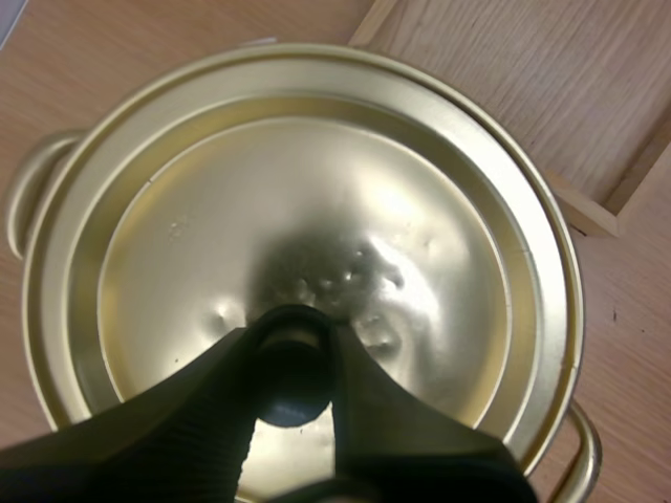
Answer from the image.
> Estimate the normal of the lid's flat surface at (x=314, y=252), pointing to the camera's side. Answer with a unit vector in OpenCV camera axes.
[-0.02, 0.15, -0.99]
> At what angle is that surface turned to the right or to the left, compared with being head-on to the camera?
Left by 4°.
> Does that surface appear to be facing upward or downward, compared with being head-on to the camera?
Down.
